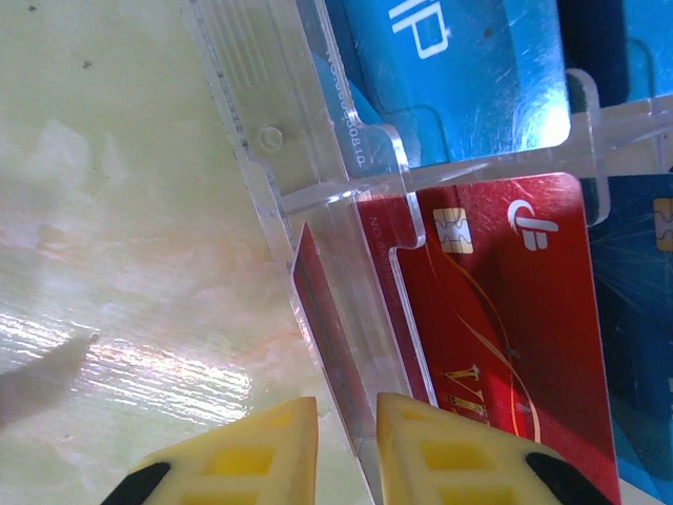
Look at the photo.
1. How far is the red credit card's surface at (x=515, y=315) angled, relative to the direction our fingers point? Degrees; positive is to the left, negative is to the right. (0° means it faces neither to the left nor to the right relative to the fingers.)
45
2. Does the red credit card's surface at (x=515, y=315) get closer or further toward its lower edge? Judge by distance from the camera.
further
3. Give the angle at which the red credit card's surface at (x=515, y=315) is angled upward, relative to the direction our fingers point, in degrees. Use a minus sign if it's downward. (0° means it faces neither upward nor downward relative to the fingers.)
-8
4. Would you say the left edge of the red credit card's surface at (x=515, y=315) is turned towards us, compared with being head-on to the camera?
no
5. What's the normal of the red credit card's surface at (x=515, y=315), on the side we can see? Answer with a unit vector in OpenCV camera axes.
x=-0.70, y=0.41, z=-0.58
